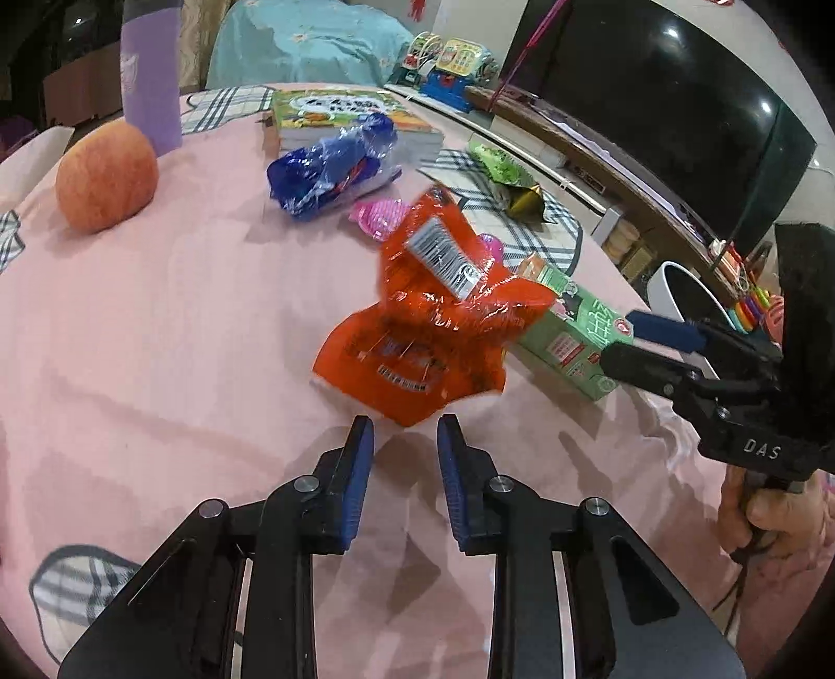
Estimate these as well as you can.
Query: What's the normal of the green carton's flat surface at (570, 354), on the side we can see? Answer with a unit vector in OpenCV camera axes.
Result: x=-0.51, y=0.56, z=-0.65
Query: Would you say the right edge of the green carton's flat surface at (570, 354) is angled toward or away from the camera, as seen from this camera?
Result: Toward the camera.
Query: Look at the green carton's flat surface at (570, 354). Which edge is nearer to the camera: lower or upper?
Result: The upper edge.
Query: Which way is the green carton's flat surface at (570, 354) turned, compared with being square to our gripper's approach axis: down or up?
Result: Down.
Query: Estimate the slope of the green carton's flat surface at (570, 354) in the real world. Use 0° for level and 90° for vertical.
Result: 86 degrees.
